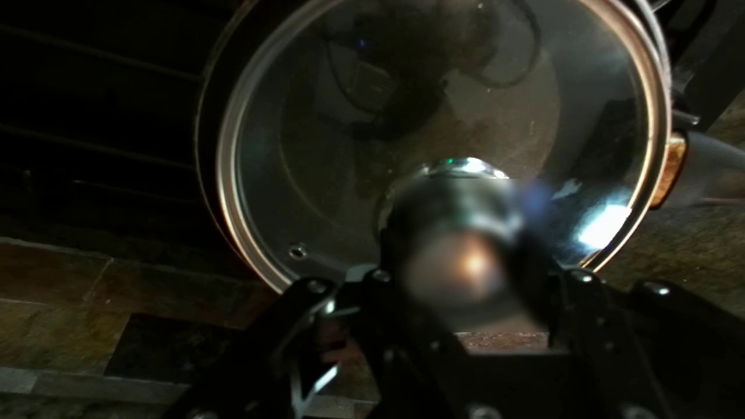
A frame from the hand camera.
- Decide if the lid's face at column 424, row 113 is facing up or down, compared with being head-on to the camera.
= Down.
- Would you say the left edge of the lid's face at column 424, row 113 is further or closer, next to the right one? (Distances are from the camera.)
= Closer.
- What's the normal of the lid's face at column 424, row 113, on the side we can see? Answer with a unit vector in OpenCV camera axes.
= [0.07, 0.56, -0.83]
